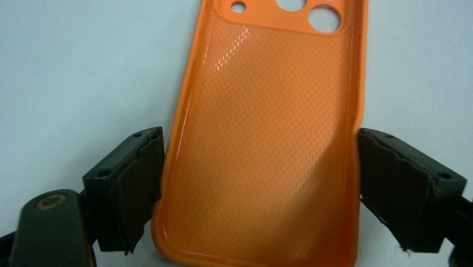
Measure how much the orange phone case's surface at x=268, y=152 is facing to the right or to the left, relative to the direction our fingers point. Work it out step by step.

Normal (right, down, forward): x=-0.01, y=-0.25, z=-0.97
Fingers: x=0.00, y=-0.30, z=0.95
Result: 1° left

